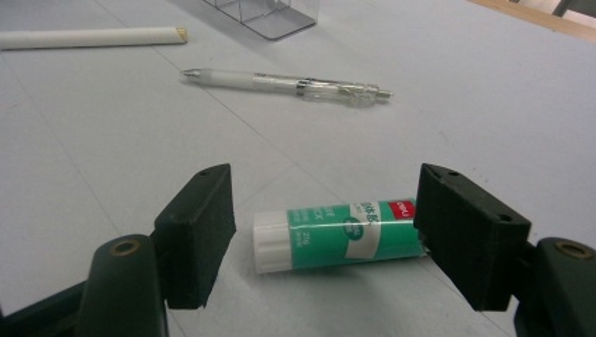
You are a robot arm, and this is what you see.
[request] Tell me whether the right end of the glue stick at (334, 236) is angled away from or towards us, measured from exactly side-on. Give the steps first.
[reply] Ends: right (419, 226); left (253, 245)
Axis, left to right (right, down, forward): x=0.99, y=-0.09, z=0.11
Result: away
